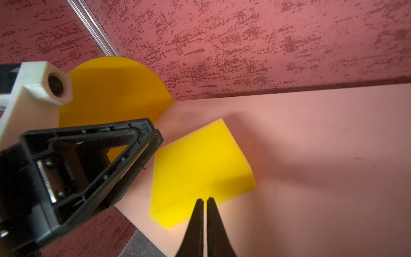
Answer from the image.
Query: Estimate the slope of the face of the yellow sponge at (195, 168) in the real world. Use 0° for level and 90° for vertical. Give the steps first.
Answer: Normal (right, down, forward): x=-0.37, y=-0.72, z=-0.59
Up: x=-0.38, y=-0.73, z=-0.57
Result: 1°
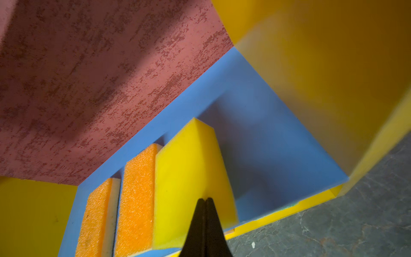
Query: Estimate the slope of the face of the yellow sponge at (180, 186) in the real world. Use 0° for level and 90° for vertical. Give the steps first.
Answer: Normal (right, down, forward): x=-0.68, y=-0.36, z=-0.64
Up: x=-0.58, y=-0.40, z=-0.71
Result: 8°
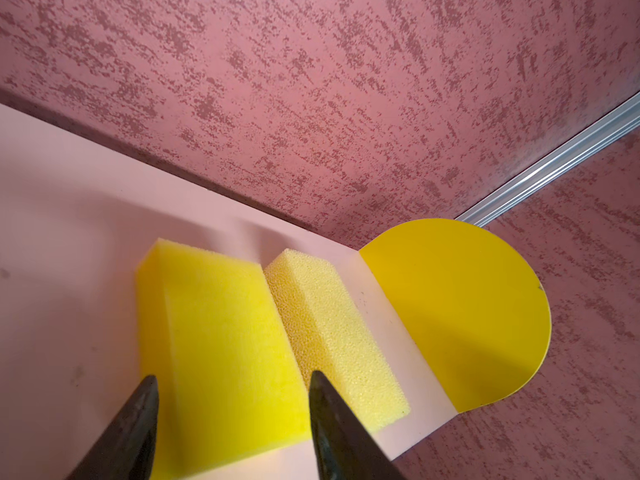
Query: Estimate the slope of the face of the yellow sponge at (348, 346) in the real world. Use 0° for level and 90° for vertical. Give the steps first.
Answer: Normal (right, down, forward): x=0.73, y=-0.60, z=-0.32
Up: x=0.73, y=-0.59, z=-0.33
Result: 0°
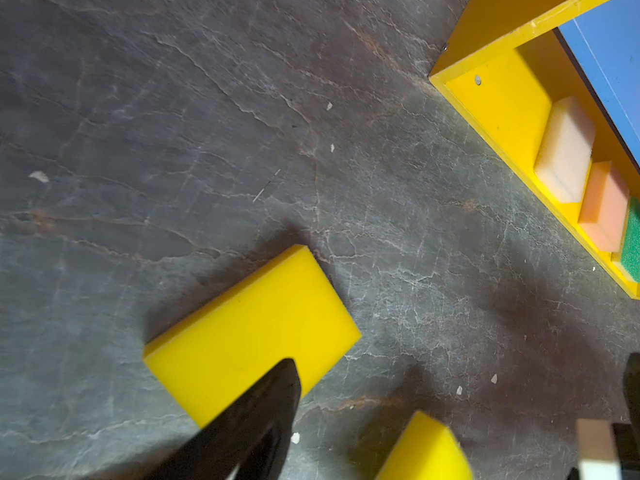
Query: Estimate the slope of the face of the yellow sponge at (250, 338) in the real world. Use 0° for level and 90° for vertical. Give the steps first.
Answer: Normal (right, down, forward): x=0.33, y=0.02, z=-0.94
Up: x=0.32, y=0.04, z=-0.95
Result: 1°
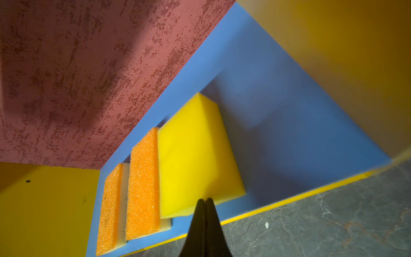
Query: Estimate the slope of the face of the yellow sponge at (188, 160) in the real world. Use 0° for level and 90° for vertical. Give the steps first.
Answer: Normal (right, down, forward): x=-0.66, y=-0.26, z=-0.70
Up: x=-0.68, y=-0.26, z=-0.69
Result: 1°
